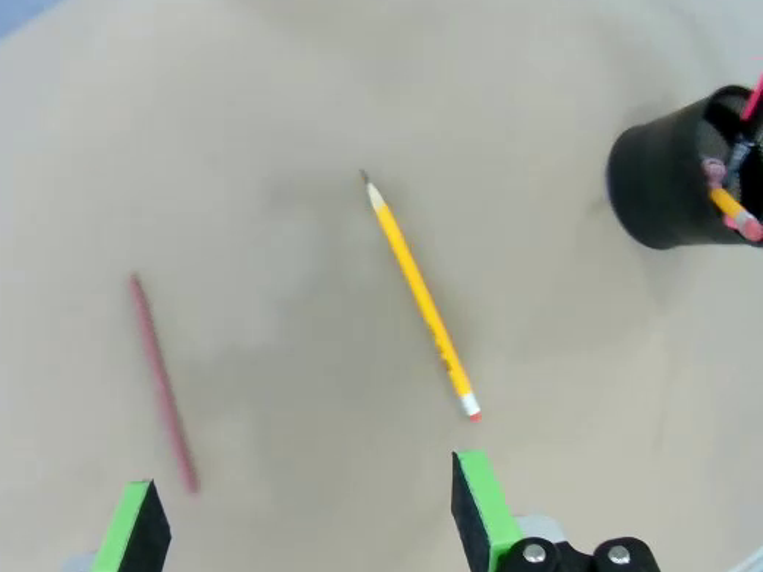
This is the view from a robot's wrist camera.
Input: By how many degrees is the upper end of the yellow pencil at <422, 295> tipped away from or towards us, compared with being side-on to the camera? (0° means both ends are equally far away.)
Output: 6 degrees towards us.
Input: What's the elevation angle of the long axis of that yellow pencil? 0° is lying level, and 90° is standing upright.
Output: 0 degrees.
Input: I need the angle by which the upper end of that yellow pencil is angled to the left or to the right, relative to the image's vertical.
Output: 25 degrees to the left.
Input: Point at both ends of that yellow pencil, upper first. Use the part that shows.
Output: <362, 171> and <477, 421>
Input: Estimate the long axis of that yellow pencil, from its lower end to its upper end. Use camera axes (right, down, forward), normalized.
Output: x=-0.42, y=-0.90, z=-0.05
